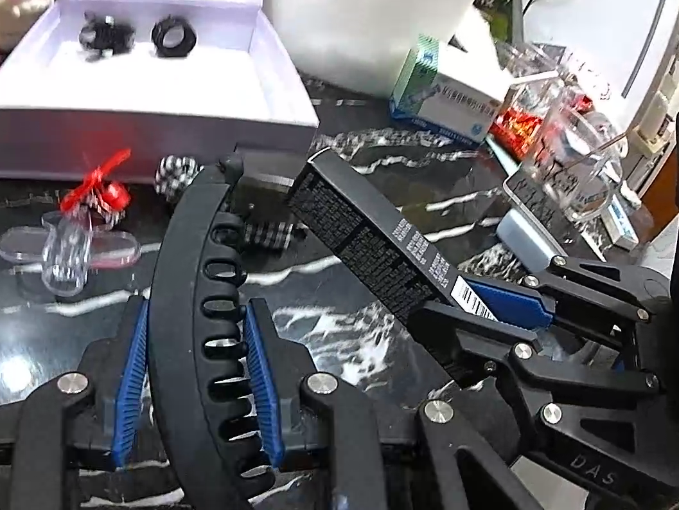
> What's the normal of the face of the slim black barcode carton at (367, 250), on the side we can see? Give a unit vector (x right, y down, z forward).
[-0.43, 0.49, -0.76]
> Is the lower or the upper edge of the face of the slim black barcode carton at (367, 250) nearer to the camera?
The upper edge
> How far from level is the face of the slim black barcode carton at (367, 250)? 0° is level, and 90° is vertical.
85°
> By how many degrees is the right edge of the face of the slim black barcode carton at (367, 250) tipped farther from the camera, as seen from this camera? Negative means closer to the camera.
-25
